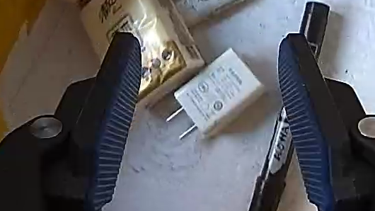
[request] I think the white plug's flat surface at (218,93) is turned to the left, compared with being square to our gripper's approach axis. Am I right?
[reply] yes
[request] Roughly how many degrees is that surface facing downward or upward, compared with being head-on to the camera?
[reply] up by 3°
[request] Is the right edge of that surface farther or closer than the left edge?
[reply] closer
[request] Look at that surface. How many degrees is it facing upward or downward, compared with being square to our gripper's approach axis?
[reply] up by 40°
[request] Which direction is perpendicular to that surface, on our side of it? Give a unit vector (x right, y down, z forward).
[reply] [-0.35, -0.04, -0.94]
